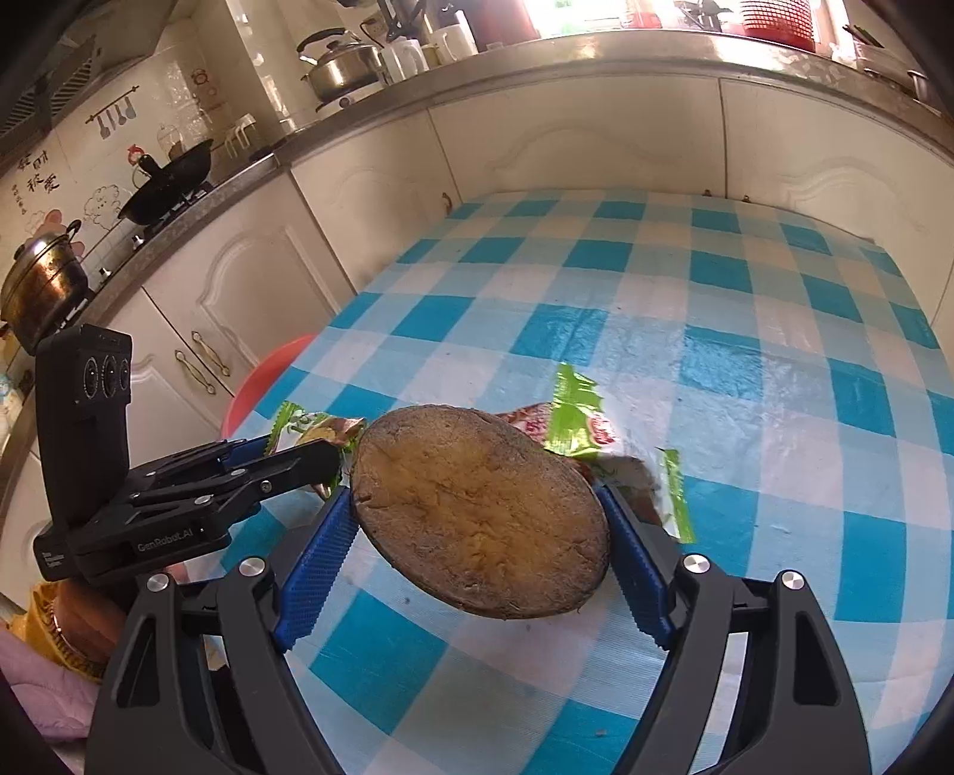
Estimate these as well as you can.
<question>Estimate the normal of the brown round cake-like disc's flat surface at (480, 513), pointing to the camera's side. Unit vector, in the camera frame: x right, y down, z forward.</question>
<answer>(-0.04, -0.57, -0.82)</answer>
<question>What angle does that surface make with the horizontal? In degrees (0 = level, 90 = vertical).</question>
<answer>16 degrees</answer>
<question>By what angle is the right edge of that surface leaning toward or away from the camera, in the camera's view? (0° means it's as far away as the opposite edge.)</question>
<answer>toward the camera by 2 degrees</answer>
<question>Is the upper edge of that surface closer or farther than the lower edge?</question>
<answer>farther</answer>
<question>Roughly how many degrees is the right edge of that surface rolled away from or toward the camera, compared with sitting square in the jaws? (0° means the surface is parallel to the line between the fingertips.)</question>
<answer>toward the camera by 2 degrees</answer>
